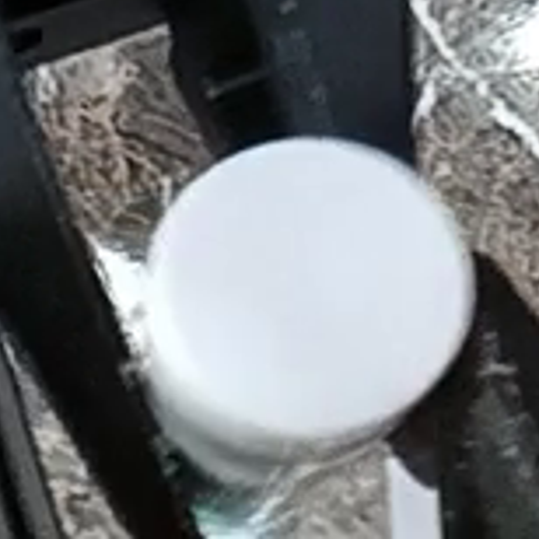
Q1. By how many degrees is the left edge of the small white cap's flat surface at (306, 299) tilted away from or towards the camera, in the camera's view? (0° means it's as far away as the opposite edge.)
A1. Towards by 4°

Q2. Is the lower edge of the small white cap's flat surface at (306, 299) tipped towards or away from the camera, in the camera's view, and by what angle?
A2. Towards by 16°

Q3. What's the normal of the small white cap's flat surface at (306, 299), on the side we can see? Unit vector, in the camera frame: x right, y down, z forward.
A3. x=0.04, y=-0.30, z=-0.95

